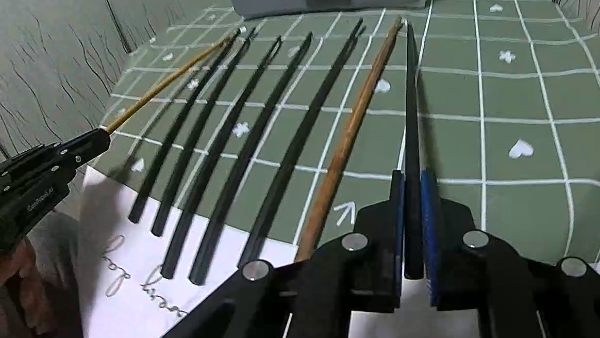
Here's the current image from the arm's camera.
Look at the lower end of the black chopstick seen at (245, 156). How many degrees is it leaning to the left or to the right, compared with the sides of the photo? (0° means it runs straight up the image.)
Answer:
25° to the left
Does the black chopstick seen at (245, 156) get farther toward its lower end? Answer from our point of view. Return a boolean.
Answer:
False
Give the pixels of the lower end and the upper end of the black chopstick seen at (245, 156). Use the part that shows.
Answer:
(194, 284) and (312, 33)
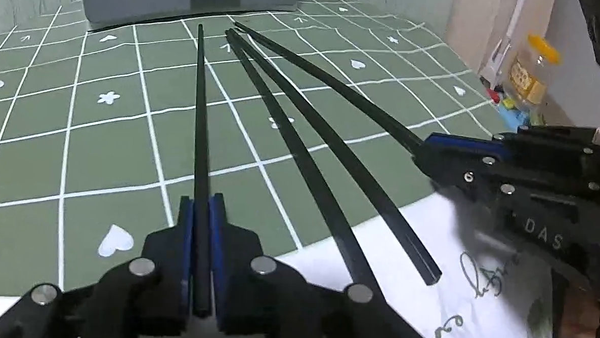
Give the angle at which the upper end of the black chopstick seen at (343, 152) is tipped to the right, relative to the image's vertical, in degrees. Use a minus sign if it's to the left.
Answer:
-39
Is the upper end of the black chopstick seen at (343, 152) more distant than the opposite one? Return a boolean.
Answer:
True
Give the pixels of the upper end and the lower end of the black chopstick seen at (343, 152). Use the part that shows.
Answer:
(233, 32) and (436, 282)
